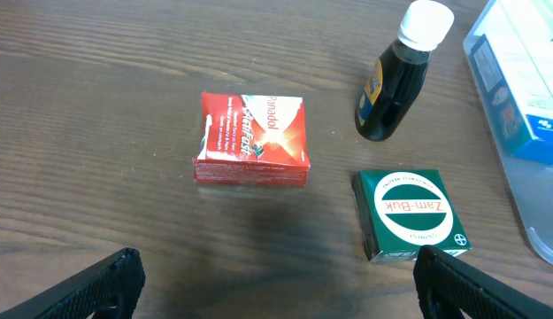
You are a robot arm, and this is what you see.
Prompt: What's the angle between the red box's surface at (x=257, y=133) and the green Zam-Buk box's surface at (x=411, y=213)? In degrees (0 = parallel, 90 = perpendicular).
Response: 6°.

